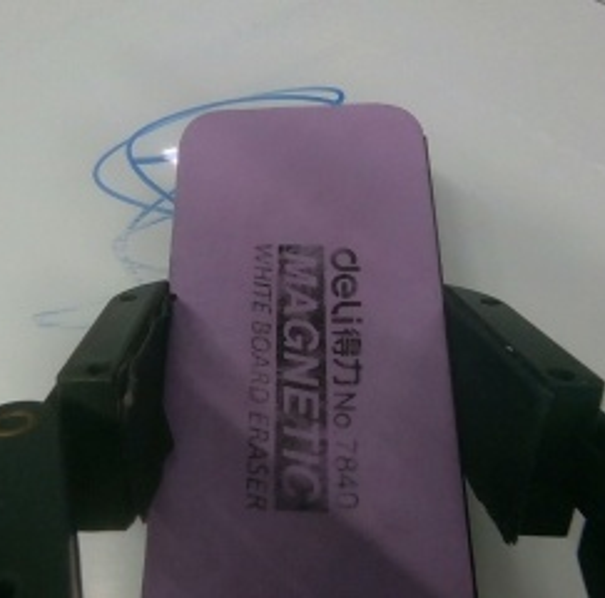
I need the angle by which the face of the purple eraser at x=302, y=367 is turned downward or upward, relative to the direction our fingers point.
Up by 34 degrees

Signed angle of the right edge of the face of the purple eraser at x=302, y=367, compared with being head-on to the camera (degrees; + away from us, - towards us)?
0

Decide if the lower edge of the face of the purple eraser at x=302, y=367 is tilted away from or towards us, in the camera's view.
Towards

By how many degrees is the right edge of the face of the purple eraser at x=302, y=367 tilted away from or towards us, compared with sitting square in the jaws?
Towards by 6 degrees

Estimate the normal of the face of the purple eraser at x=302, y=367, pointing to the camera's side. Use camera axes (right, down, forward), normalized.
x=0.00, y=-0.27, z=-0.96

